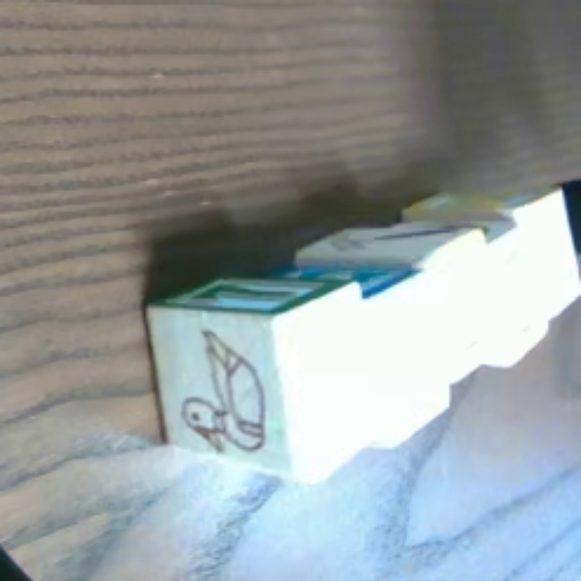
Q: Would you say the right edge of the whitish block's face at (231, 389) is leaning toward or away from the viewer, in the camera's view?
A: Toward the viewer.
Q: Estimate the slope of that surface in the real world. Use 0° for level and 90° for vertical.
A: 85°.
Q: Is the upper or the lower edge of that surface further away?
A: The lower edge.
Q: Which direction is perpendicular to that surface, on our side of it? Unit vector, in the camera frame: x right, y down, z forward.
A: x=-0.39, y=0.26, z=-0.88
